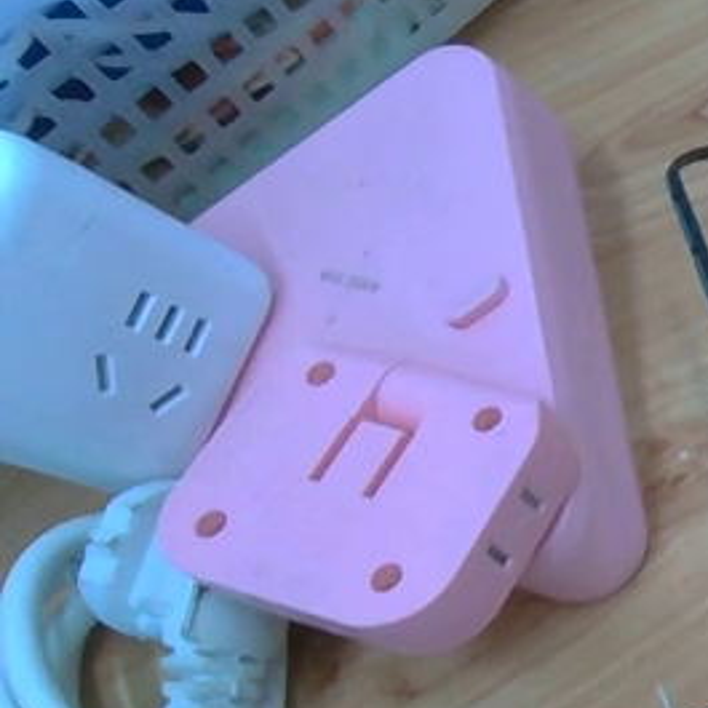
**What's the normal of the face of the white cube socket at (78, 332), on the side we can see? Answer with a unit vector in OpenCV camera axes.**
(0.69, 0.18, -0.70)

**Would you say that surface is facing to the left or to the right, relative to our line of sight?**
To the right.

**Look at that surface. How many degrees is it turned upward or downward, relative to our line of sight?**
Downward by 12°.

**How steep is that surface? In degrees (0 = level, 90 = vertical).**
89°.

